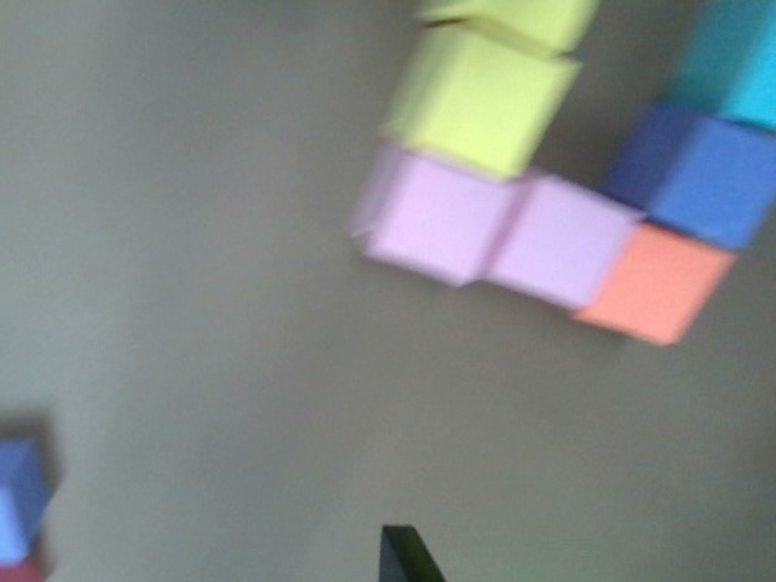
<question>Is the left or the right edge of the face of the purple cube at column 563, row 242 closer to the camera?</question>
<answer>The left edge</answer>
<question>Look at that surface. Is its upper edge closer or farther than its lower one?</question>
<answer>Closer</answer>
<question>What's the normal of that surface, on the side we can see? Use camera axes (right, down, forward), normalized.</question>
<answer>[0.21, 0.36, -0.91]</answer>
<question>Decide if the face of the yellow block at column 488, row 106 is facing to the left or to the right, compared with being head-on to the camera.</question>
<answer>To the right</answer>
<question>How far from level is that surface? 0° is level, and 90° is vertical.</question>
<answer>2°</answer>
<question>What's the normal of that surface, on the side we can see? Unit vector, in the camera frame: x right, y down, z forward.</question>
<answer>[0.21, 0.32, -0.92]</answer>
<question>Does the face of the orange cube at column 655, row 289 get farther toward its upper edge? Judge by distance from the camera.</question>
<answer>No</answer>
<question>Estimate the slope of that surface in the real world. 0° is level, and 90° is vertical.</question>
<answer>1°</answer>
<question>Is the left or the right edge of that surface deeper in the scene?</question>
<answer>The right edge</answer>
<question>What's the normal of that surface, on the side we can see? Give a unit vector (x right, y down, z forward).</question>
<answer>[0.21, 0.37, -0.90]</answer>
